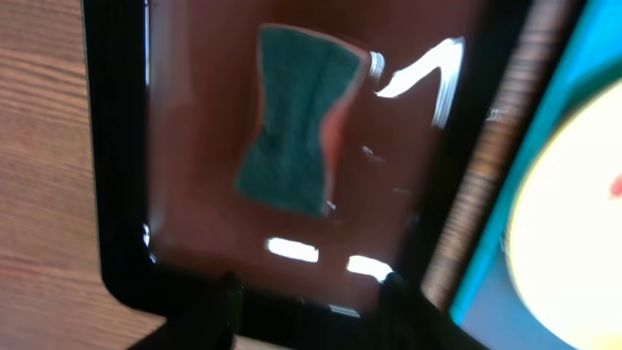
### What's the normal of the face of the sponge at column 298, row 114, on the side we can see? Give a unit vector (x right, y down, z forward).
[-0.15, 0.35, -0.92]

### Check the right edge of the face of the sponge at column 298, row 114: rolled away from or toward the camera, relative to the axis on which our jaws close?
Toward

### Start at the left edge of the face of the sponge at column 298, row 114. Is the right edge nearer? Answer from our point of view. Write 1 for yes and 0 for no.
1

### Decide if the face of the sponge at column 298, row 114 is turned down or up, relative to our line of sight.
Down

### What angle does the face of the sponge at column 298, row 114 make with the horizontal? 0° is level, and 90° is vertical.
2 degrees

